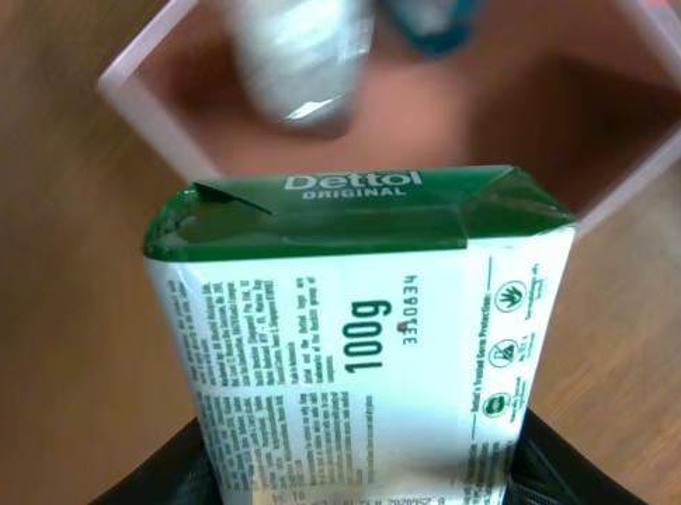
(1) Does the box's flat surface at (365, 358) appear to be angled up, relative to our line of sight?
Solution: no
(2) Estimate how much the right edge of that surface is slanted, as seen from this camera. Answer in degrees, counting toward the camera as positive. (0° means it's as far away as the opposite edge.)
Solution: -4
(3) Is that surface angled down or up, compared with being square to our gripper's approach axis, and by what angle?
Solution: 2° down
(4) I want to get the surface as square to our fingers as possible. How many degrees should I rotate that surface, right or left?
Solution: turn it 4° left
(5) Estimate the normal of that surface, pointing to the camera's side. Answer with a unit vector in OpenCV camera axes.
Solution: (0.00, 0.47, -0.88)
